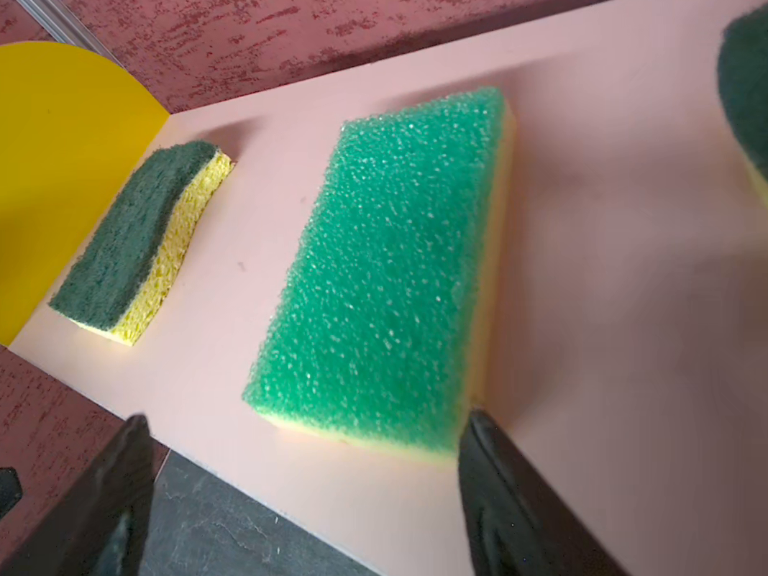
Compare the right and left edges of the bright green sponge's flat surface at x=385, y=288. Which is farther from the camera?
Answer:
the left edge
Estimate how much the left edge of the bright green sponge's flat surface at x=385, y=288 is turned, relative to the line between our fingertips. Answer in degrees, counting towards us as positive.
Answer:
-35
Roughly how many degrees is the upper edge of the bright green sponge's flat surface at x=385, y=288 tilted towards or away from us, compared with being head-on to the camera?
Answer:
away from us by 32°
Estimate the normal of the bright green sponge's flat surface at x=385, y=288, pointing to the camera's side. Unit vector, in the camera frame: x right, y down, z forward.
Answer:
x=-0.45, y=-0.47, z=-0.76
